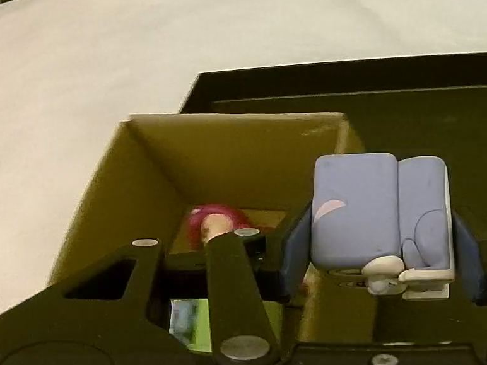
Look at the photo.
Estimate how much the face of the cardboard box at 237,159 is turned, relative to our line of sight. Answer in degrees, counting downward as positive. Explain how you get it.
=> Normal (right, down, forward): x=-0.31, y=0.77, z=-0.55
Result: 52
